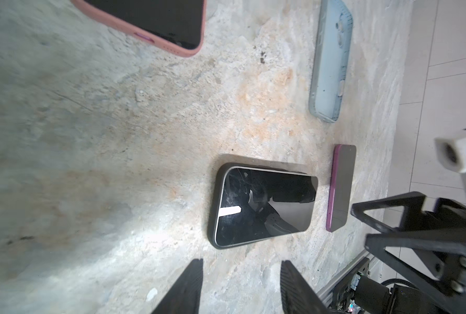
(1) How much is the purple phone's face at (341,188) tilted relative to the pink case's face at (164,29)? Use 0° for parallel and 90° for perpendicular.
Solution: 2°
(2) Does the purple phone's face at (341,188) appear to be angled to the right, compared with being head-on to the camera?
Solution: yes
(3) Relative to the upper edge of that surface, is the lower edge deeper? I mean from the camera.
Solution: yes
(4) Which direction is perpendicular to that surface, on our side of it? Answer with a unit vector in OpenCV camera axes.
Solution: x=0.56, y=0.10, z=-0.82
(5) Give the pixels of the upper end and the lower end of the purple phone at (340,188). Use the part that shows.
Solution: (345,144) and (335,233)
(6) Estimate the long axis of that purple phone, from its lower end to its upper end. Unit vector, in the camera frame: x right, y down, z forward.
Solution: x=0.02, y=-0.99, z=-0.10
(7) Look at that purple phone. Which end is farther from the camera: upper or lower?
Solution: the lower end
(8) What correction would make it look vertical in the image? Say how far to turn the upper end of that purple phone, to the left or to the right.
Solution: turn it 6° to the left
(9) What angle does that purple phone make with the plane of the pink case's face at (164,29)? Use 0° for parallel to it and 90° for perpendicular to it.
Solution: 2°
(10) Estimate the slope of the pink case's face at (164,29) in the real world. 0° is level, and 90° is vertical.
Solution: 3°
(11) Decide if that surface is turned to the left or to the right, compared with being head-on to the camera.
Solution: to the right
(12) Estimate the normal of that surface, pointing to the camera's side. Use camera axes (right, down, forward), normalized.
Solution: x=0.57, y=0.13, z=-0.81
